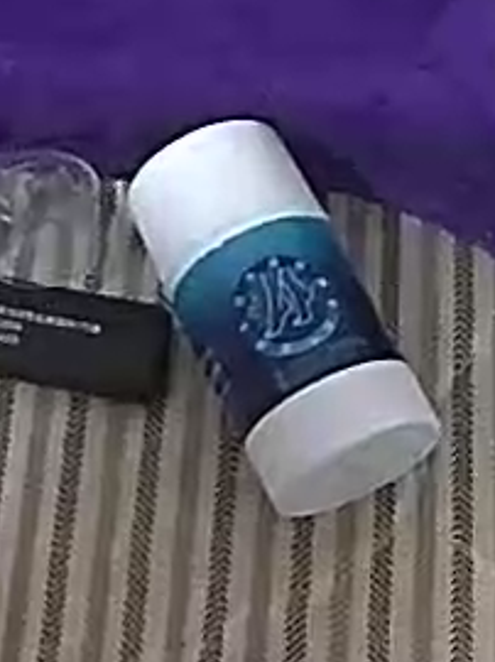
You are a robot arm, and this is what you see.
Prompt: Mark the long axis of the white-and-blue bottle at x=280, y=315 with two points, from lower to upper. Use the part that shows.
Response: x=375, y=496 and x=187, y=133

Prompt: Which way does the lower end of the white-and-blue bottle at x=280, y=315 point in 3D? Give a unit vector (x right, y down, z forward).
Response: (0.41, 0.82, -0.39)

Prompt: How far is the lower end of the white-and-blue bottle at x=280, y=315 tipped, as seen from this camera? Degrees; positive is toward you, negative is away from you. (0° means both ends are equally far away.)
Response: 24

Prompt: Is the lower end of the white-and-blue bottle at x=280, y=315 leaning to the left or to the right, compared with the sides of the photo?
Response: right

